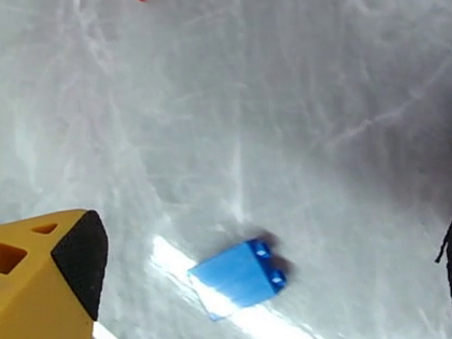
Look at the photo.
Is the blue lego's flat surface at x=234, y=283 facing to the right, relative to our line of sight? no
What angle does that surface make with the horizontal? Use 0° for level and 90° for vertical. 2 degrees
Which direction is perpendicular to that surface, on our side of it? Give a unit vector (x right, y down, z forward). [-0.33, -0.02, -0.94]
